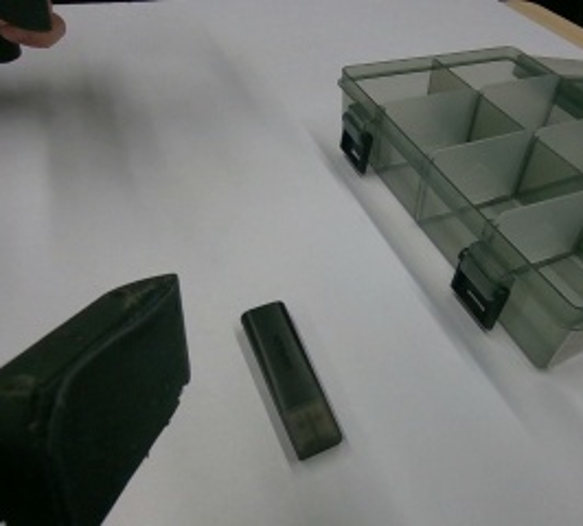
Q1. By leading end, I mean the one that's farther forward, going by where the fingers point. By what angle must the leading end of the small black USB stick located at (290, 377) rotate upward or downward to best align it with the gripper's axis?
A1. turn it 32 degrees down

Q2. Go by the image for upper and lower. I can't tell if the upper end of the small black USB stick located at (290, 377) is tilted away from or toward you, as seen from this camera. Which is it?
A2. away

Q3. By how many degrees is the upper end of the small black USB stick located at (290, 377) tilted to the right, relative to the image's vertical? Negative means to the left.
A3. -24

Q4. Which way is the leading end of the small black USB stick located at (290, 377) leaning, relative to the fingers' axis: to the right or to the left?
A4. left

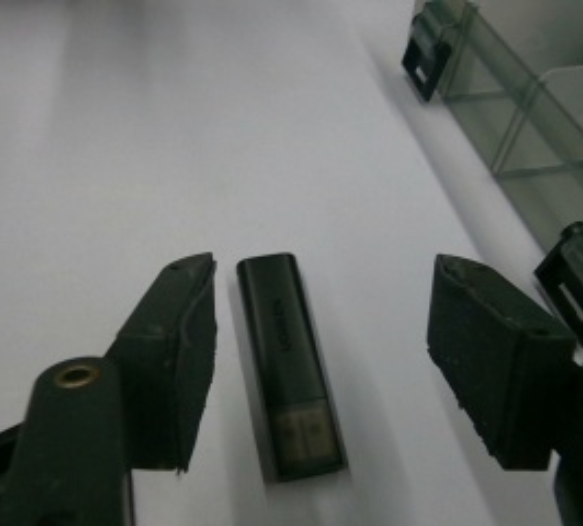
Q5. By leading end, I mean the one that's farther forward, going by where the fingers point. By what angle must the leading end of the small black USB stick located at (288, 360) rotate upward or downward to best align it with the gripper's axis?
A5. turn it 37 degrees down

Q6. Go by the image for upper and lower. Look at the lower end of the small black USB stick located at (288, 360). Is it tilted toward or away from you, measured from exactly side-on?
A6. toward

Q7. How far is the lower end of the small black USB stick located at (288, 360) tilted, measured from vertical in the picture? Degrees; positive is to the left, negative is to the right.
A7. -12

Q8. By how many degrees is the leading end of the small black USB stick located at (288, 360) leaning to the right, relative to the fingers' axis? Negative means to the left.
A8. -14

